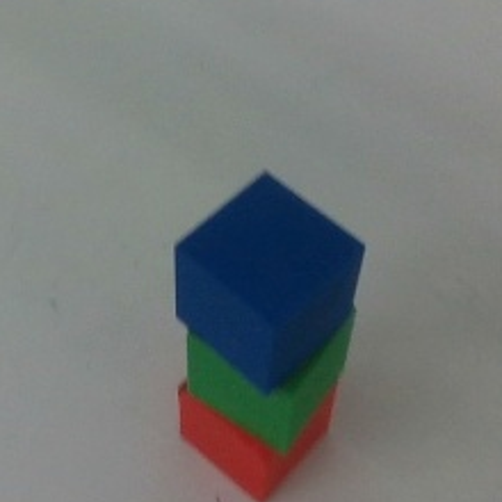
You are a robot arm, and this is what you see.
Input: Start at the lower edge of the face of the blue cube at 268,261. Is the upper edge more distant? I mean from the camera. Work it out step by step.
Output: Normal (right, down, forward): (0.04, -0.53, -0.85)
Result: Yes.
